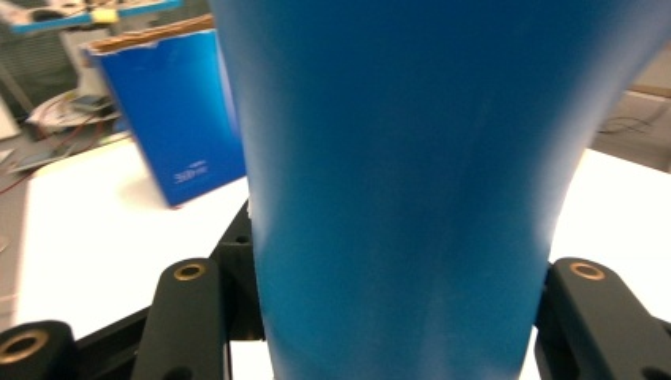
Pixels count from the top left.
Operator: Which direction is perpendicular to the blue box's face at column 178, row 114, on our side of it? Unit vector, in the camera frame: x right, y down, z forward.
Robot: (0.56, 0.43, -0.71)
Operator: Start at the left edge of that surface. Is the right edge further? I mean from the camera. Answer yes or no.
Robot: yes
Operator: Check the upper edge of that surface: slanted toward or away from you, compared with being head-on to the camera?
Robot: toward
